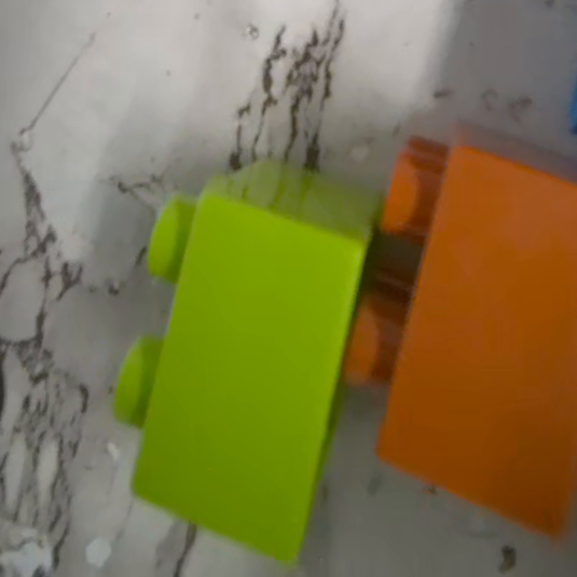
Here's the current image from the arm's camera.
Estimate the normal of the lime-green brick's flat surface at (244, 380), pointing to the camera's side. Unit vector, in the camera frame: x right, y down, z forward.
x=-0.20, y=0.30, z=-0.93

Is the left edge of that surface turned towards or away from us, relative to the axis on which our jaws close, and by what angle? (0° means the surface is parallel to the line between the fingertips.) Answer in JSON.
{"direction": "away", "degrees": 12}

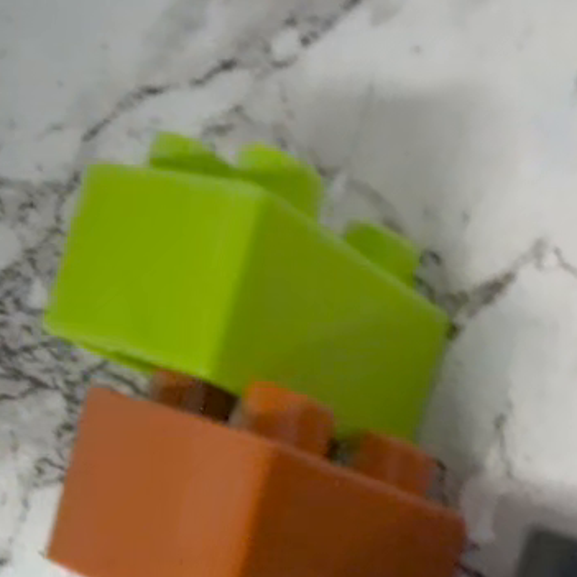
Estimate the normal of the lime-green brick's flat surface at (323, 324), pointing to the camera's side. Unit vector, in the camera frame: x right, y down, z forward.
x=0.58, y=0.09, z=-0.81

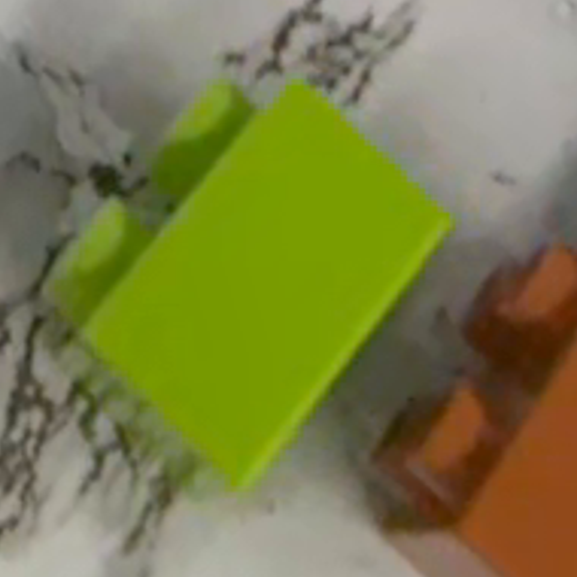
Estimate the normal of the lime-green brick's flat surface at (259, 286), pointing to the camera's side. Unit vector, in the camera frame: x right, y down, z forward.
x=0.20, y=-0.08, z=-0.98

